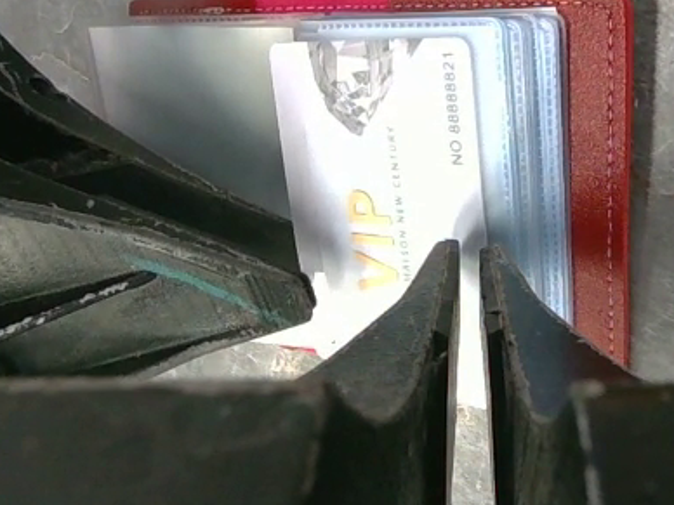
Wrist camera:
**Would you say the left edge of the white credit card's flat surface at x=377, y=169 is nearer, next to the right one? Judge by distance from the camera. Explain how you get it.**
Normal (right, down, forward): x=-0.64, y=0.39, z=-0.66
Result: no

